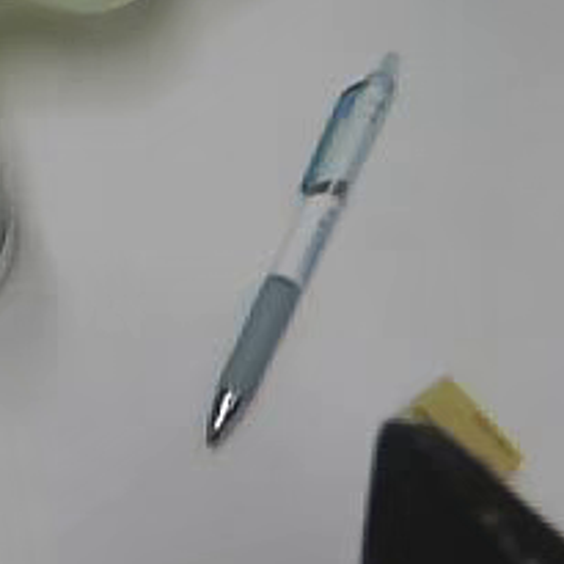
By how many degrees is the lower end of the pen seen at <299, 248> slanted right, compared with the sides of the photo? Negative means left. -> -24
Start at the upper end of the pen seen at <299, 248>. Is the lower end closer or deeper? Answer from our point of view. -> closer
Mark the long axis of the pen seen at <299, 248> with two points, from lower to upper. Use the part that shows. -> <211, 445> and <388, 51>
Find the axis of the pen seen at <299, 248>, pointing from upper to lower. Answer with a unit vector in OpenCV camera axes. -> x=-0.38, y=0.85, z=-0.38
